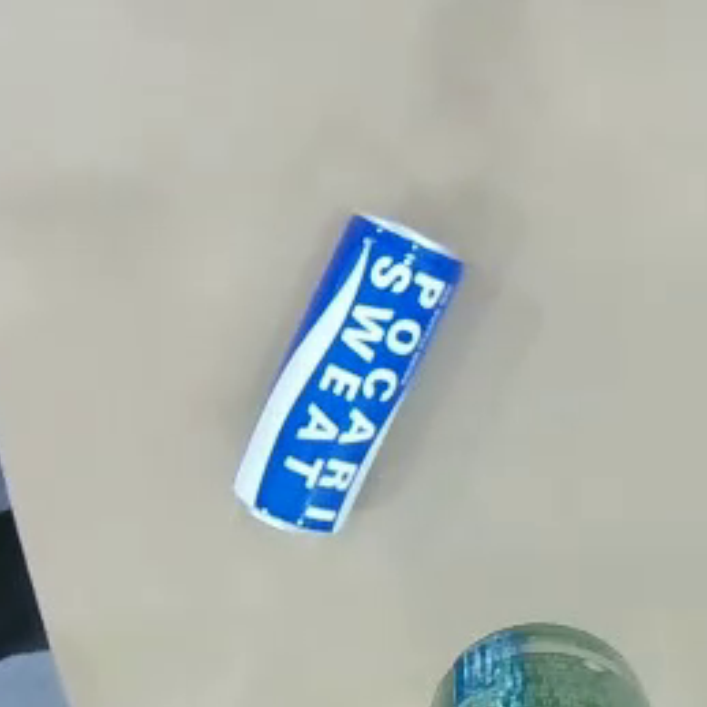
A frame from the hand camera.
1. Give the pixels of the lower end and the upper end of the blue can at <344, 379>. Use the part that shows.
<279, 527> and <413, 231>
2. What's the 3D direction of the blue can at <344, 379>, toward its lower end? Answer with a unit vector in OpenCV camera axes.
x=-0.40, y=0.90, z=0.15
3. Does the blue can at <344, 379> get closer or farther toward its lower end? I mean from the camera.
Farther.
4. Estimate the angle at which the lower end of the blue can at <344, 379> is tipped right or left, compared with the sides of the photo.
Left by 24°.
